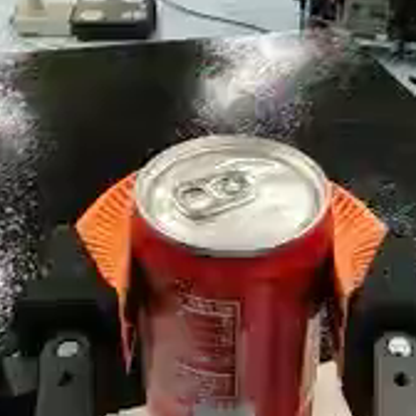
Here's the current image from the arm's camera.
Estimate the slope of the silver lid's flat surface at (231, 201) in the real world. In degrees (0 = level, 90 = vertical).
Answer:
1 degree
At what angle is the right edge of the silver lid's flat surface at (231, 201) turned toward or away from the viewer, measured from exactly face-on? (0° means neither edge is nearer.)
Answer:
away by 5 degrees
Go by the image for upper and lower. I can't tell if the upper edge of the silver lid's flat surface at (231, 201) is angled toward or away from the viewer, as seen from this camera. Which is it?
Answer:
away
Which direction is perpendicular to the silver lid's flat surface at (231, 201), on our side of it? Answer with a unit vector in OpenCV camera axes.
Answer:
[0.03, -0.77, -0.64]
